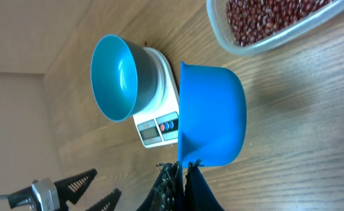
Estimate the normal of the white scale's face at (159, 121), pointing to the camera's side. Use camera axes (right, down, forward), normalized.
[-0.64, 0.21, -0.74]
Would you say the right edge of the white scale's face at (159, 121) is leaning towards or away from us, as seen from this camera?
towards
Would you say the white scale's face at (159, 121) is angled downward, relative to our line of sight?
yes
